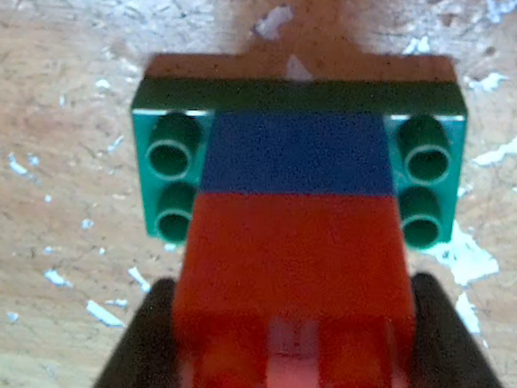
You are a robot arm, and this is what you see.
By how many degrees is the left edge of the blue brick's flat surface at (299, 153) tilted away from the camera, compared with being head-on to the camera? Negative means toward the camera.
-4
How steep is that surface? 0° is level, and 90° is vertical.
83 degrees
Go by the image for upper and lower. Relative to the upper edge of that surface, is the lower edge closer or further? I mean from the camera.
Closer
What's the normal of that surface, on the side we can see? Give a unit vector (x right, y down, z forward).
(0.00, -0.76, -0.65)
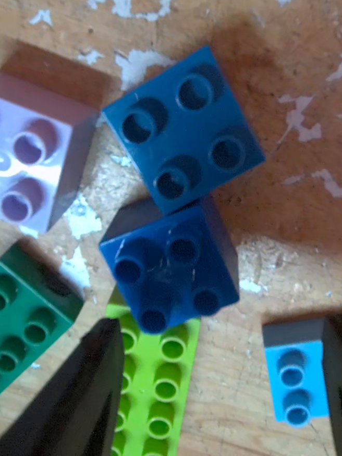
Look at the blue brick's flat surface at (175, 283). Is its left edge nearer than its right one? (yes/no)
No
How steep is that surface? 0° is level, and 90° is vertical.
10 degrees
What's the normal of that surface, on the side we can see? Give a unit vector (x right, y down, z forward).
(-0.27, 0.38, -0.88)
